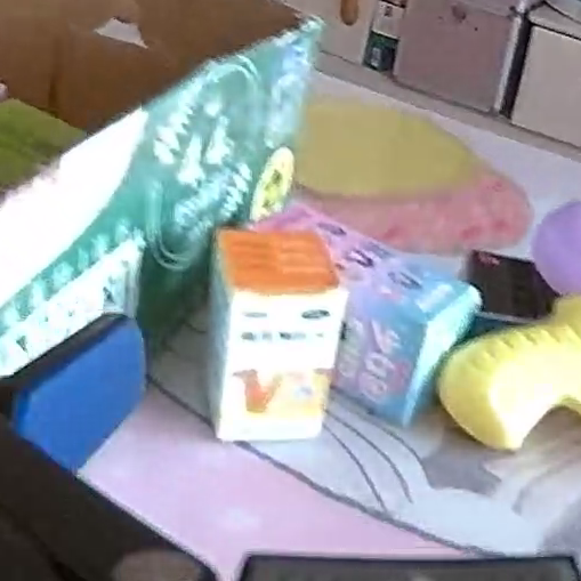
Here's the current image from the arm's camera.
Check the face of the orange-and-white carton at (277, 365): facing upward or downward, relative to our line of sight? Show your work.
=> Normal (right, down, forward): [0.20, 0.61, -0.77]
Result: Down
